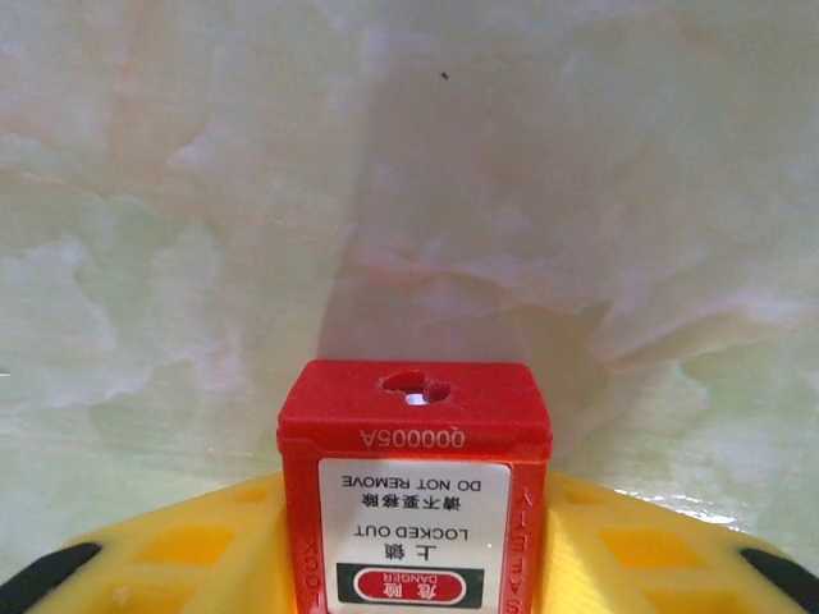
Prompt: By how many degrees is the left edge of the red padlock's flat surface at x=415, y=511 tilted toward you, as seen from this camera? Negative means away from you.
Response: -2

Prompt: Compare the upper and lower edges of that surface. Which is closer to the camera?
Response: upper

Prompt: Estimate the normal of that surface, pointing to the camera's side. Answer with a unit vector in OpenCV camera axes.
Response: [-0.03, 0.30, -0.95]

